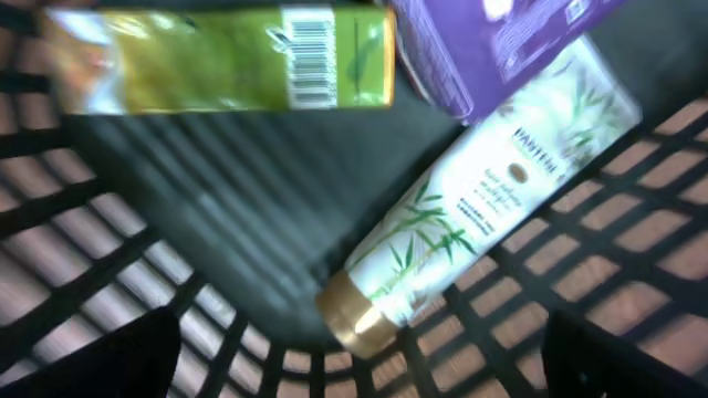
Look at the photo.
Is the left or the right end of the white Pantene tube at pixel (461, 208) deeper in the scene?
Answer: Right.
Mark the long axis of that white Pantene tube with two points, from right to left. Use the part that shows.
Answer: (620, 64) and (329, 327)
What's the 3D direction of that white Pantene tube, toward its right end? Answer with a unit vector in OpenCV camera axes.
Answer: [0.75, -0.65, 0.09]
